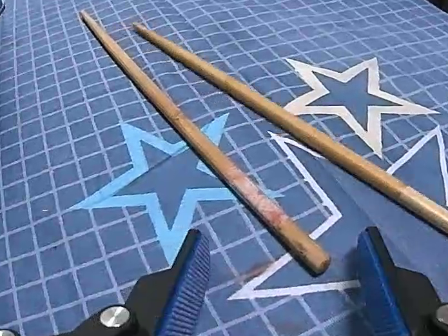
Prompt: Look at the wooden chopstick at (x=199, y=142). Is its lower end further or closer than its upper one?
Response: closer

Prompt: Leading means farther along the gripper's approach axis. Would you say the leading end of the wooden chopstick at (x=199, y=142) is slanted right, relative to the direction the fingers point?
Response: no

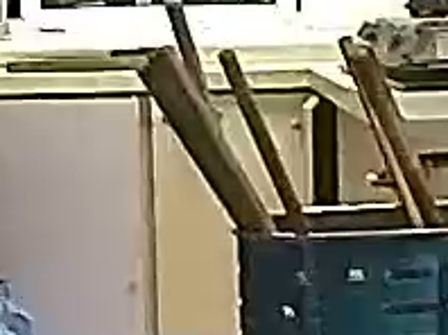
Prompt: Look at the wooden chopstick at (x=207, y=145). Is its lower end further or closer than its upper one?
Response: further

